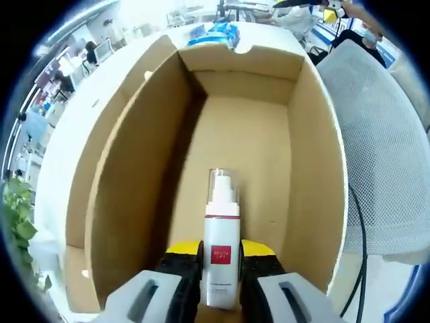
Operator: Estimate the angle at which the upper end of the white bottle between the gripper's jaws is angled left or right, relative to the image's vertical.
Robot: 1° right
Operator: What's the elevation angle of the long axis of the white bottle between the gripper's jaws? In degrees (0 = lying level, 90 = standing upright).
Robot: 9°
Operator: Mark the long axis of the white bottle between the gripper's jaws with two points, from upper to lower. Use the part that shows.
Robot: 222,168 and 220,309
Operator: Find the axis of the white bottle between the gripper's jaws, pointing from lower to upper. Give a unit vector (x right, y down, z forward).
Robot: x=0.03, y=-0.86, z=0.51
